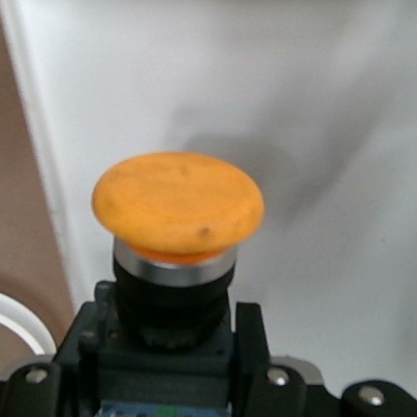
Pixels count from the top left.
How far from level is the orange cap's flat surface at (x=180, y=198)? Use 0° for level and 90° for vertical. 82°
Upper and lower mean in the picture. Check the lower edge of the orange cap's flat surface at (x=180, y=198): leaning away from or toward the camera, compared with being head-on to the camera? Toward
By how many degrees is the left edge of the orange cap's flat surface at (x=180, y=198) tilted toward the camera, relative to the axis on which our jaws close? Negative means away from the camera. 7
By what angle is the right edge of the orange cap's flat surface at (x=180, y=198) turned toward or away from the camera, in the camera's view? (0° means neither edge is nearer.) Away by 8°
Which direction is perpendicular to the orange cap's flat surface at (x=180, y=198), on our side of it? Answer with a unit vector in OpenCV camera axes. (0.11, -0.79, -0.60)
